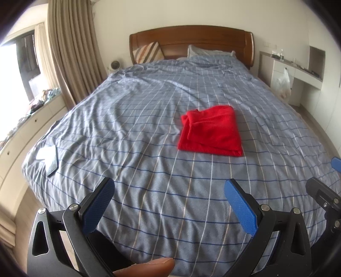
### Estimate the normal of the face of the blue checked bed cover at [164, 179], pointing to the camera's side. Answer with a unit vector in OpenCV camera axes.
x=-0.08, y=-0.75, z=-0.66

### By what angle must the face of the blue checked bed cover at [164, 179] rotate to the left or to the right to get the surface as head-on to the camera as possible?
Turn it 8° to the right

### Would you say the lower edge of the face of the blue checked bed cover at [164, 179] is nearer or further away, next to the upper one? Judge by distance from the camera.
Nearer

